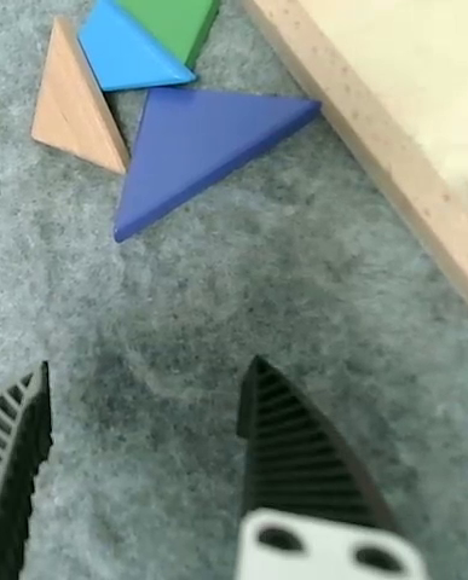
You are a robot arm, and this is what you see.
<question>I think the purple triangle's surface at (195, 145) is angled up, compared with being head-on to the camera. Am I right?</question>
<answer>yes</answer>
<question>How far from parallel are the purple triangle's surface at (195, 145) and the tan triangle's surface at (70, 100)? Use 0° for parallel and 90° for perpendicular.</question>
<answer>9°</answer>
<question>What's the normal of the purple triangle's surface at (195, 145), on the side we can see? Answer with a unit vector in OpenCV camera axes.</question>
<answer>(-0.06, -0.28, -0.96)</answer>
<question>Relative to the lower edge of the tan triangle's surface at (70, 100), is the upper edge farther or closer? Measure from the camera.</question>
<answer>farther</answer>
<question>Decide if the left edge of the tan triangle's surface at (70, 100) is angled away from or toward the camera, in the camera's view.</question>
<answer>away</answer>
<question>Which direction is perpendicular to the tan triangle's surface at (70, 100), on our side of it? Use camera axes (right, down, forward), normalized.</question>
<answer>(-0.10, -0.14, -0.99)</answer>
